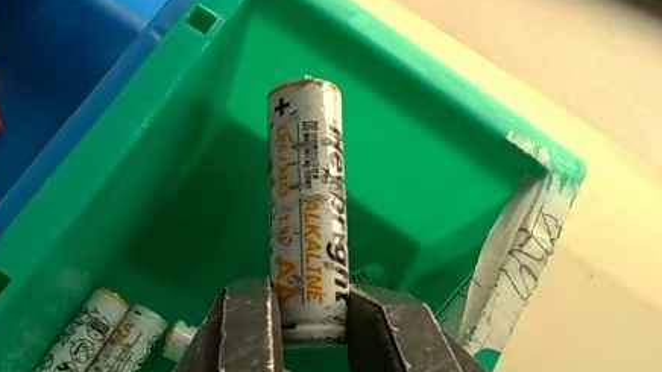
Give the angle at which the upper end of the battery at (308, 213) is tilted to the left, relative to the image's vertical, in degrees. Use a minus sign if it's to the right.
1
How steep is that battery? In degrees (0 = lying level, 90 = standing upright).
5 deg
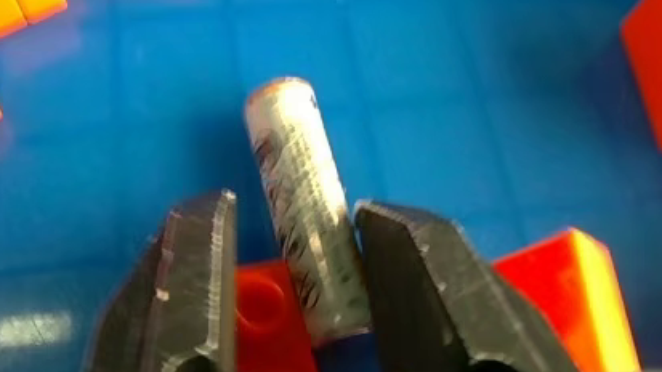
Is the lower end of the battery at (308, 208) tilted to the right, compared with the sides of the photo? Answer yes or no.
Yes
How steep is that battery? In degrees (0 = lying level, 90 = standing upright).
0 deg
